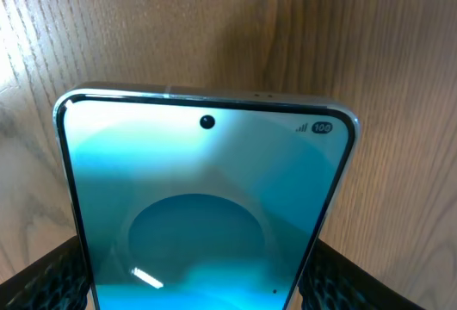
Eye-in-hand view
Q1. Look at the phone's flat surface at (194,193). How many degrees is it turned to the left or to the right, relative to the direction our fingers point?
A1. Left by 2°.

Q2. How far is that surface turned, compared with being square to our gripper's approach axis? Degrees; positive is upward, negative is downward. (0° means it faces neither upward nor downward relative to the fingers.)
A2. -2

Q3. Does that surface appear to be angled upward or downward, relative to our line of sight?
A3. Down.

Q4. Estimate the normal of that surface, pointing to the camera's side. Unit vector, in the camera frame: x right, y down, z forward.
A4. (0.09, 0.47, -0.88)

